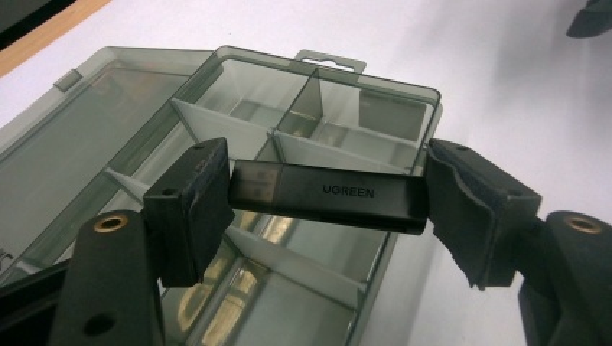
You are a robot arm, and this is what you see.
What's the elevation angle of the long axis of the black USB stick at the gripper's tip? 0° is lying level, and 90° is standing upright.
2 degrees
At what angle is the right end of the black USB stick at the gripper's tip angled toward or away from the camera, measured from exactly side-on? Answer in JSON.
{"direction": "toward", "degrees": 6}
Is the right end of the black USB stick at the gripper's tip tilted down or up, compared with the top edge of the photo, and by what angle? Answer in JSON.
{"direction": "down", "degrees": 7}
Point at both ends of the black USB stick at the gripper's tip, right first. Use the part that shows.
(427, 208) and (230, 182)
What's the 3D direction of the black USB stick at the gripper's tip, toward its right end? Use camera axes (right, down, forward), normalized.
(0.98, 0.12, -0.17)
